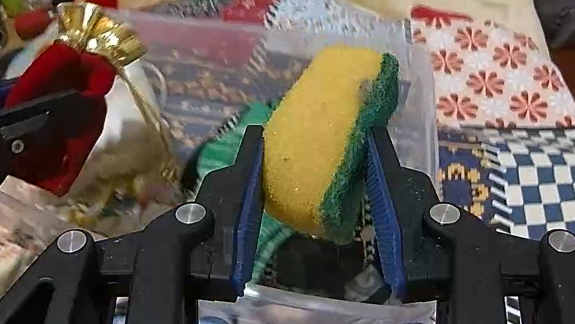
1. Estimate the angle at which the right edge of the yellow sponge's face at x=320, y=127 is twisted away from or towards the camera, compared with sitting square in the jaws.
towards by 6°
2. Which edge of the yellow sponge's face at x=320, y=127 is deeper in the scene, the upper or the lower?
upper
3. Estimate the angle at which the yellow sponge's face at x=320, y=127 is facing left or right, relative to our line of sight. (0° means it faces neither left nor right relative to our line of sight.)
left by 6°
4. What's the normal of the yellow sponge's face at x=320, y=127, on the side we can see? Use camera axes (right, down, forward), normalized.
(-0.16, -0.47, -0.87)
